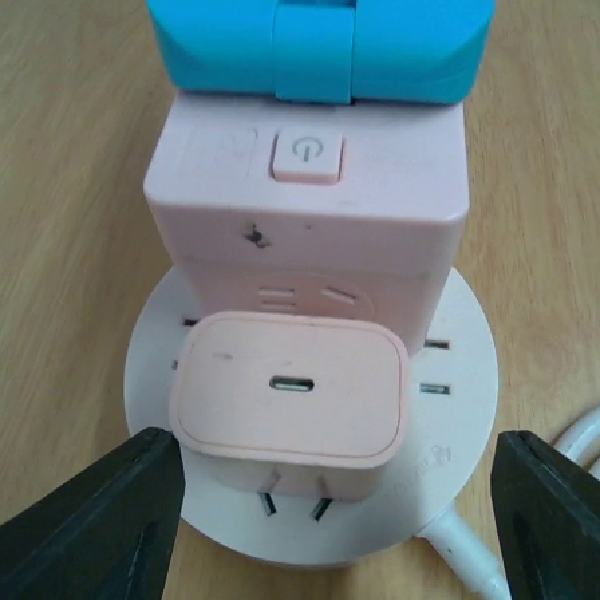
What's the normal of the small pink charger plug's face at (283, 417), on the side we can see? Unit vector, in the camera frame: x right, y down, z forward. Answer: x=-0.02, y=-0.45, z=-0.89
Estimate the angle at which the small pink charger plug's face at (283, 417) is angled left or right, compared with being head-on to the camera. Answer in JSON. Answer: {"direction": "left", "degrees": 3}
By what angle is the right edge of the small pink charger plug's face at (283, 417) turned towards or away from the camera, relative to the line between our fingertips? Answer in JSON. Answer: {"direction": "away", "degrees": 3}
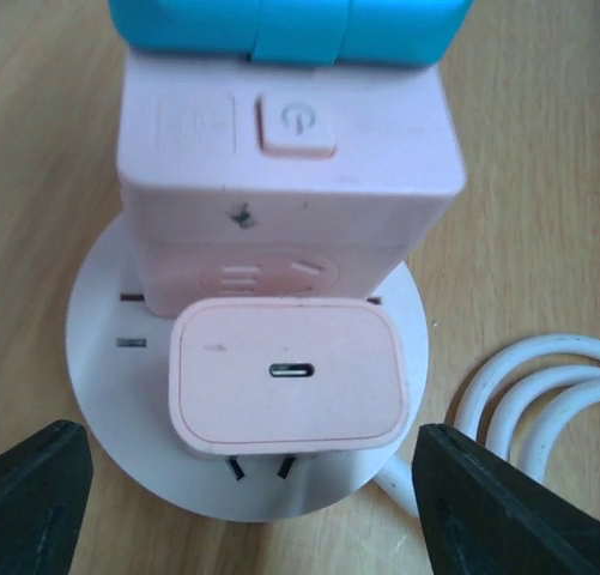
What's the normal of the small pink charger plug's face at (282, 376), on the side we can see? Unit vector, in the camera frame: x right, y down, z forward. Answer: x=0.21, y=-0.37, z=-0.90
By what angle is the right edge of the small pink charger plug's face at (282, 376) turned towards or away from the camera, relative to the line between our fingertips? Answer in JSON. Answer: {"direction": "away", "degrees": 7}
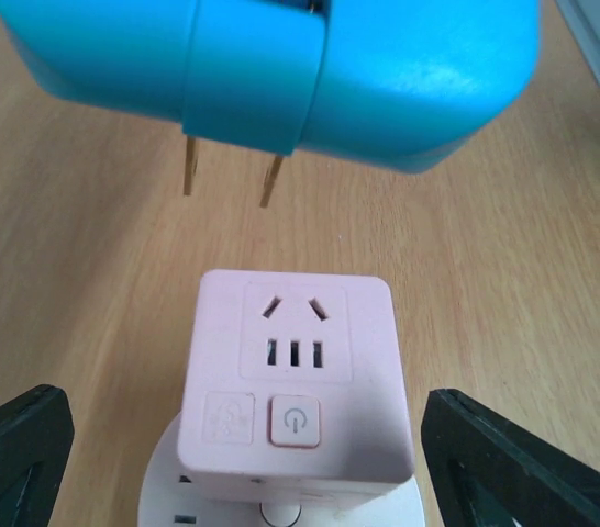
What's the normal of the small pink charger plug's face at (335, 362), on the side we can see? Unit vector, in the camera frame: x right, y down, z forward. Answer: x=0.09, y=-0.56, z=-0.82
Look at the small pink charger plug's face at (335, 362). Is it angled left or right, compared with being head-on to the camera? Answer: right
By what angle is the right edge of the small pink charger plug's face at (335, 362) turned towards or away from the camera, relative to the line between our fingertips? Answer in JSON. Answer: {"direction": "towards", "degrees": 1}
